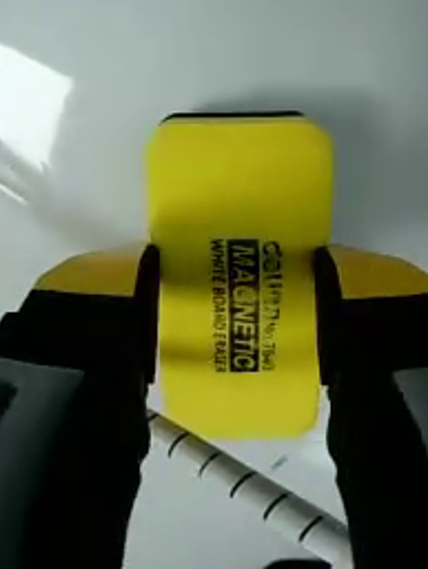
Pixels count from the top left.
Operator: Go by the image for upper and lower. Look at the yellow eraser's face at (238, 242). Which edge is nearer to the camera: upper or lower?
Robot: the upper edge
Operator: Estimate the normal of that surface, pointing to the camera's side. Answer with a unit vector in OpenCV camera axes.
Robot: [-0.04, 0.29, -0.96]
